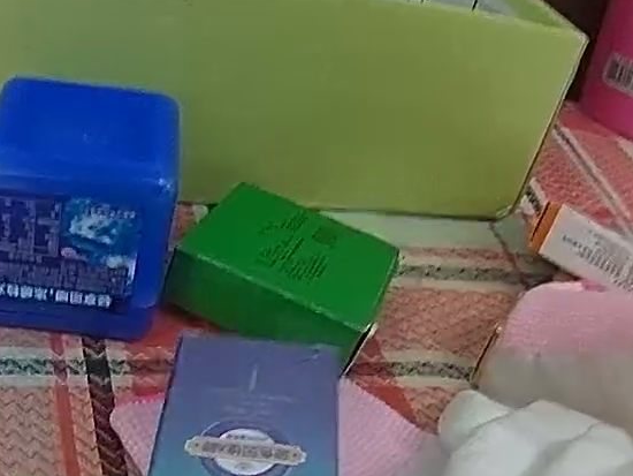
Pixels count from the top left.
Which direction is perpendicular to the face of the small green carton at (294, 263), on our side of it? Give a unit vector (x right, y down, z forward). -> [0.29, -0.82, -0.49]
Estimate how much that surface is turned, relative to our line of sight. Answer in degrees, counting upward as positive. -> 57
